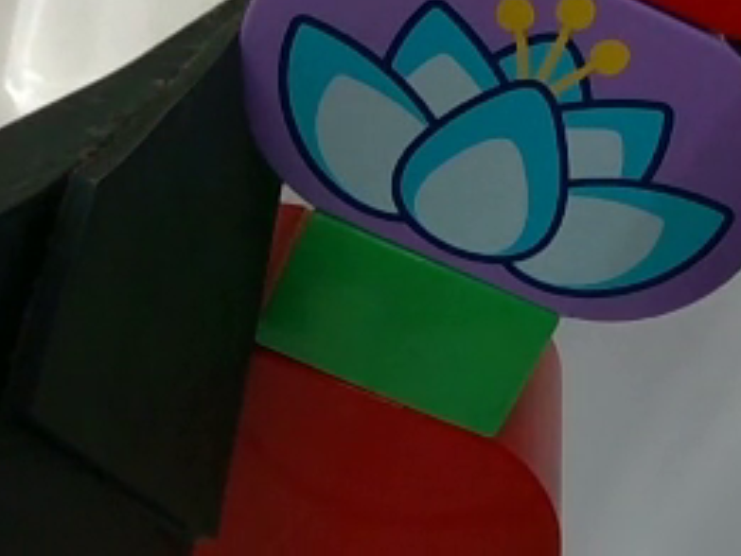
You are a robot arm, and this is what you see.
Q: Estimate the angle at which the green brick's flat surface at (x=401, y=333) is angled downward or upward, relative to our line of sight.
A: Downward by 30 deg
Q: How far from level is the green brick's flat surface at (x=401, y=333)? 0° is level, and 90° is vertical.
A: 25 deg
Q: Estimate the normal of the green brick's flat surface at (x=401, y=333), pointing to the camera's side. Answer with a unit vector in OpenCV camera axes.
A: x=-0.16, y=0.46, z=-0.87
